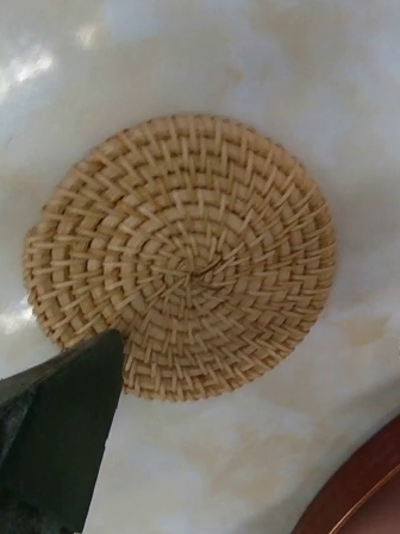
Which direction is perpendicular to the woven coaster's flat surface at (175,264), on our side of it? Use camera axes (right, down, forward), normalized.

x=0.13, y=0.33, z=-0.94

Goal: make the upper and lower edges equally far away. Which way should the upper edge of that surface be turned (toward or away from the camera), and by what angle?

turn it 19° away from the camera

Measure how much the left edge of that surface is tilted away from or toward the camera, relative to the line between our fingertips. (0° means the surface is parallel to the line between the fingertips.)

15° toward

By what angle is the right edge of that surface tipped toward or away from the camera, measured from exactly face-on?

5° away

